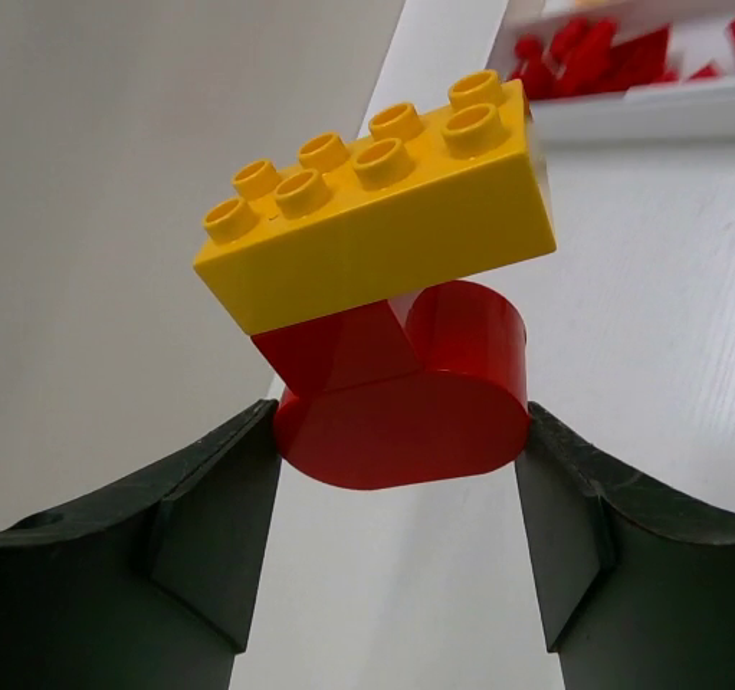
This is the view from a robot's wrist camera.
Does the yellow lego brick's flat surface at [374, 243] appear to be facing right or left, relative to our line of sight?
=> Left.
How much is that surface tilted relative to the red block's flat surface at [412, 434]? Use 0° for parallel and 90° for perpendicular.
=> 3°.
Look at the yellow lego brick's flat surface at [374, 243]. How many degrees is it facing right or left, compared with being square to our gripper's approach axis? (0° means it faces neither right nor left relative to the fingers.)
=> 7° left.
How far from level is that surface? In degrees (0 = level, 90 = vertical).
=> 61°.
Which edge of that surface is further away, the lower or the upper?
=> Lower.
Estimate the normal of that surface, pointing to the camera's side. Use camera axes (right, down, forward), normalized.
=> (-0.19, 0.61, -0.77)
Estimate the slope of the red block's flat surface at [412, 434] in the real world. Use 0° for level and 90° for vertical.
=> 63°.
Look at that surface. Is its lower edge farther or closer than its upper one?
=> Farther.
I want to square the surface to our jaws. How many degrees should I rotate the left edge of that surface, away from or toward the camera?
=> Turn it 4° toward the camera.
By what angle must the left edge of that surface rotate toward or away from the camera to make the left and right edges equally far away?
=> Turn it 6° toward the camera.
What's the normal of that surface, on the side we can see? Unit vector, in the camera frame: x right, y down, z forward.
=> (-0.13, 0.61, -0.78)
